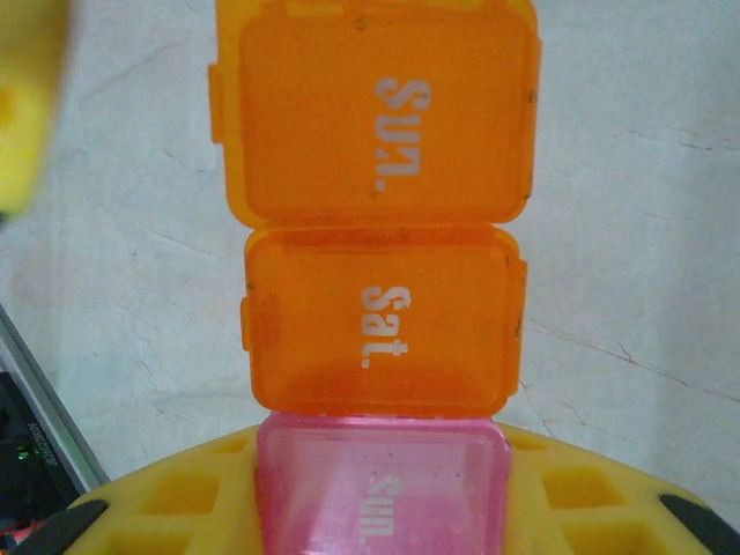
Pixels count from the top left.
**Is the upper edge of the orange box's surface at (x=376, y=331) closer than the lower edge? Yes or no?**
yes

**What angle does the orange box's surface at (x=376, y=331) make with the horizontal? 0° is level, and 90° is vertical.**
31°

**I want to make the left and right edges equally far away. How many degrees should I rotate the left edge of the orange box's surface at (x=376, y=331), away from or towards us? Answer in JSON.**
{"turn": "towards", "degrees": 2}

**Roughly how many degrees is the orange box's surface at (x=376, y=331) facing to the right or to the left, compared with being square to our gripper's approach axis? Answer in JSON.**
{"direction": "left", "degrees": 3}

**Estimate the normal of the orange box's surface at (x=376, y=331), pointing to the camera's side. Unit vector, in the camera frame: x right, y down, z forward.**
[-0.04, 0.17, -0.98]

